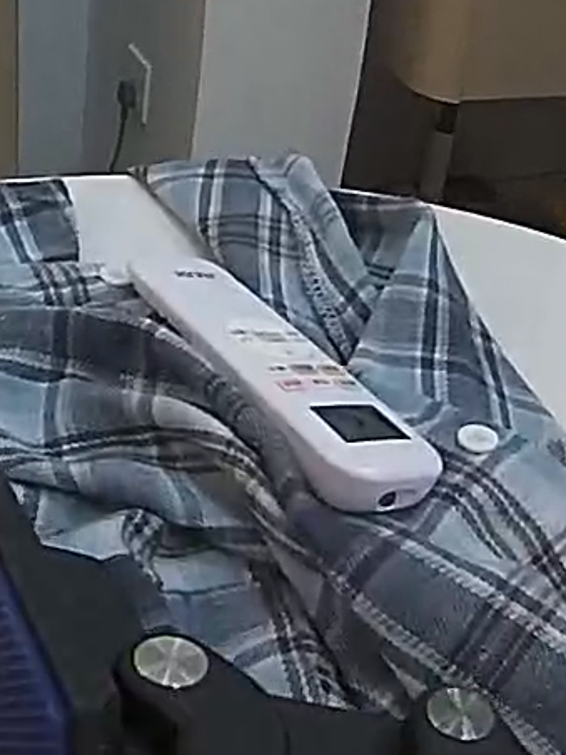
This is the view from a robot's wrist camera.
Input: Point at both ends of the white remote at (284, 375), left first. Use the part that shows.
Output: (146, 247) and (416, 506)
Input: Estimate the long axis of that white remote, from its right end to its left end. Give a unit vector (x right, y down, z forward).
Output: x=-0.53, y=-0.48, z=0.70
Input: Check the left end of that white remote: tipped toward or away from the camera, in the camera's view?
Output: Away from the camera.
